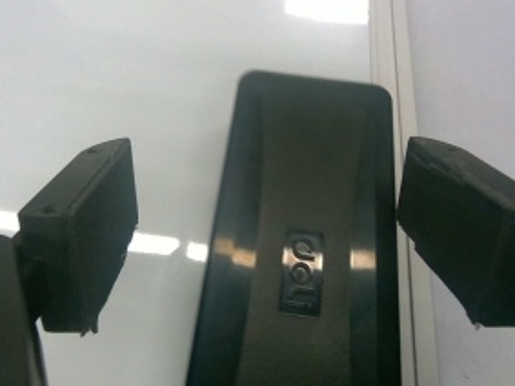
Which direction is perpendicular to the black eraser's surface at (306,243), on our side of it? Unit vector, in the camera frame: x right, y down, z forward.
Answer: x=0.04, y=-0.39, z=-0.92
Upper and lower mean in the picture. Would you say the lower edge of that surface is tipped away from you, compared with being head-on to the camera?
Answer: Nope
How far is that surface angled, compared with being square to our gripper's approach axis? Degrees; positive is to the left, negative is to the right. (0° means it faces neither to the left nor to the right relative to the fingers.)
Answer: 1
